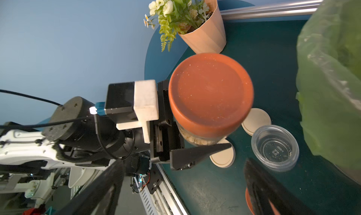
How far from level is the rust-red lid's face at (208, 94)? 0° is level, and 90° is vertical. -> 29°
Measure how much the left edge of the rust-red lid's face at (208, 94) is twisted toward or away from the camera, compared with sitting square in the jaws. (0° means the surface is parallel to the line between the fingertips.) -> 6° away
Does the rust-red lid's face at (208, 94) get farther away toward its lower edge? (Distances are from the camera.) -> no
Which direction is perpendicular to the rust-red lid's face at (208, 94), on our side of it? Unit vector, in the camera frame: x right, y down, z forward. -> [-0.10, -0.36, -0.93]
